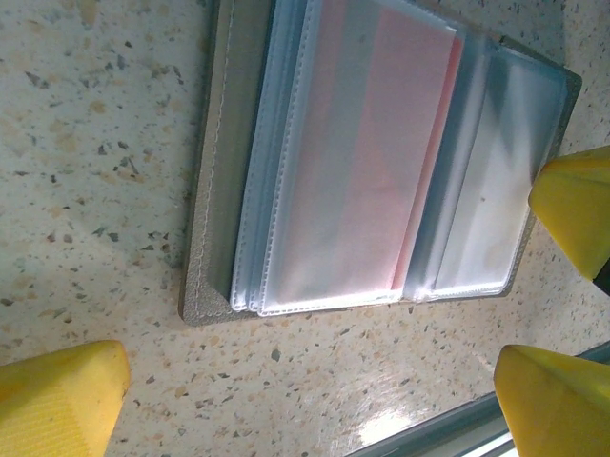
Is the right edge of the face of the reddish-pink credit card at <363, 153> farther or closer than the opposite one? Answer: Farther
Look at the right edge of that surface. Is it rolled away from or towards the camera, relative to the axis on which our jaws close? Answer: Away from the camera
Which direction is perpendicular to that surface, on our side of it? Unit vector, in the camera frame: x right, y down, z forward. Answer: x=0.48, y=0.29, z=-0.83
